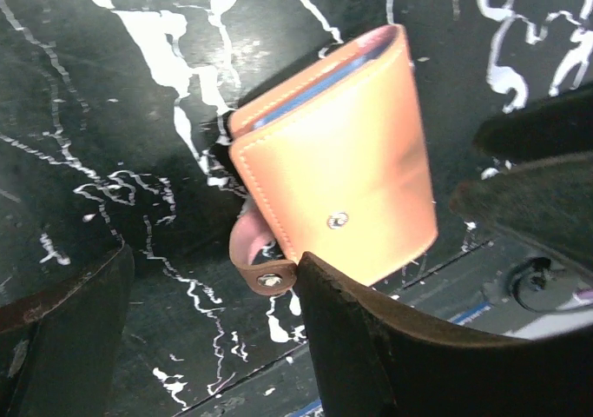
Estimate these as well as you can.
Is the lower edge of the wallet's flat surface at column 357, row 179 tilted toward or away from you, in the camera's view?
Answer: away
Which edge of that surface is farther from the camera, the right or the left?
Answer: right
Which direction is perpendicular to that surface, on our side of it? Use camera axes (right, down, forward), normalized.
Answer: [0.51, 0.48, -0.71]
